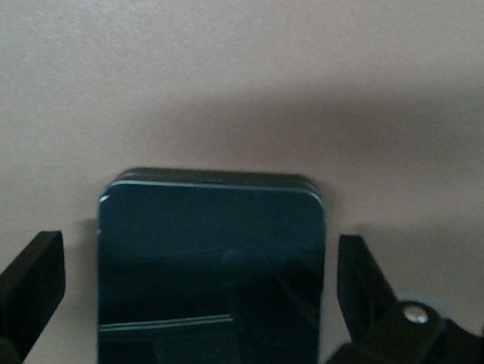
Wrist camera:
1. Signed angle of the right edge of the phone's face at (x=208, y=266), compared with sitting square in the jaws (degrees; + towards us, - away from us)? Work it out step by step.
Normal (right, down, forward): (-0.04, 0.29, -0.96)
Line between the fingertips: (1.00, -0.02, 0.02)
Result: 4
